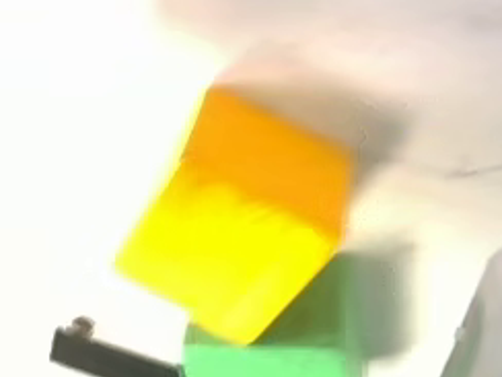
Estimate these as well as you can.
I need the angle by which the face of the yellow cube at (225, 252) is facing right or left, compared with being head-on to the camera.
10 degrees left.
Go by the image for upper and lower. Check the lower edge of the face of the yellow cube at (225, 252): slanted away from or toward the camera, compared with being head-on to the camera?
Away from the camera.
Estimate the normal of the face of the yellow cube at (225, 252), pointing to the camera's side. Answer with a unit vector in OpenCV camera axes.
[-0.11, 0.52, -0.85]
